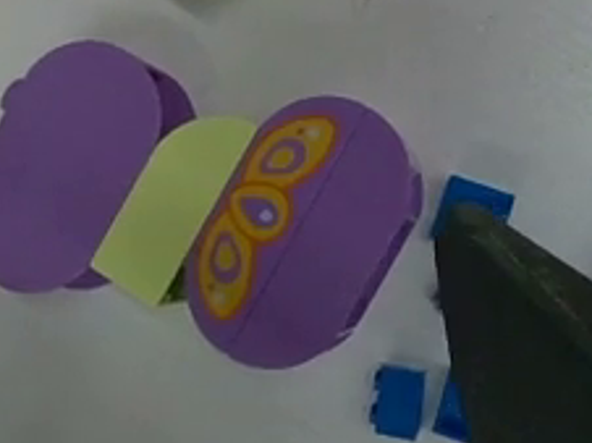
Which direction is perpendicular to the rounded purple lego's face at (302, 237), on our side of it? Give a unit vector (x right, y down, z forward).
[-0.17, -0.03, -0.99]

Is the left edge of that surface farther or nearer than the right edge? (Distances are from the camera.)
farther

